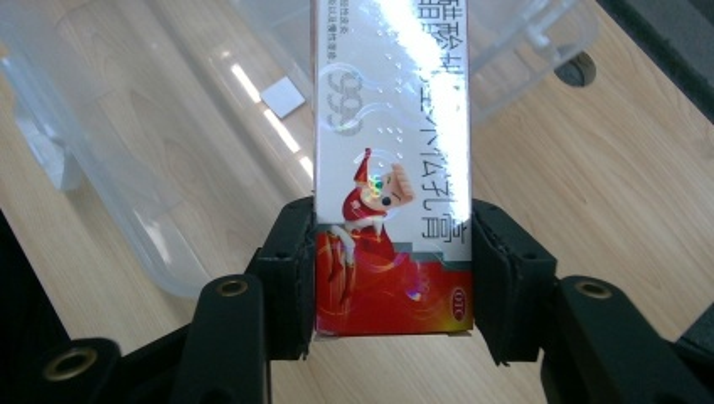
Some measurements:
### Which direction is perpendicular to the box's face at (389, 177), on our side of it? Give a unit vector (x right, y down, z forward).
[0.00, -0.06, -1.00]

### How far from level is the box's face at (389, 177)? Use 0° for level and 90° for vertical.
14 deg

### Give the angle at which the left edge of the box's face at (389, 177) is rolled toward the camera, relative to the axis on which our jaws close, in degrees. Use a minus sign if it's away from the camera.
-1

